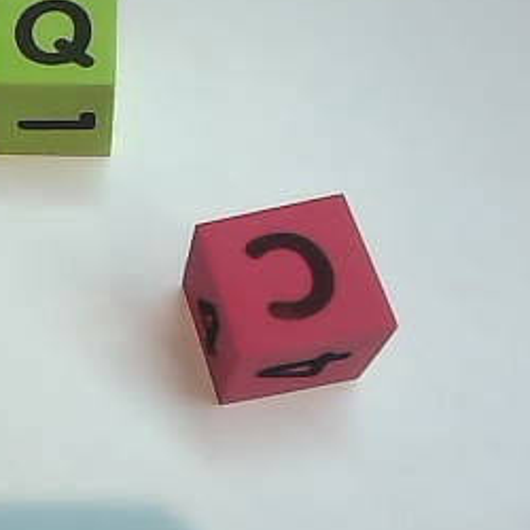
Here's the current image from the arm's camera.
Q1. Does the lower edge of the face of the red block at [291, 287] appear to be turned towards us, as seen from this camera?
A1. yes

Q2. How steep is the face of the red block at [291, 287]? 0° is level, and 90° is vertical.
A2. 1°

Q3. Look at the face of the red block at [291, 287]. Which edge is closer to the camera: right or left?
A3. left

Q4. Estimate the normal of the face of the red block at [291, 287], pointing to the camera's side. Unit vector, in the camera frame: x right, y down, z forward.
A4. (0.15, -0.42, -0.89)

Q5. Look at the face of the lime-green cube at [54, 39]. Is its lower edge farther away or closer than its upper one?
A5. closer

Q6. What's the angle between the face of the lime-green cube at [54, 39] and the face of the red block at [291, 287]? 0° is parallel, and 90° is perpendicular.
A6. 1°

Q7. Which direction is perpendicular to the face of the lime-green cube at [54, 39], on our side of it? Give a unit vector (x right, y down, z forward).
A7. (0.17, -0.42, -0.89)

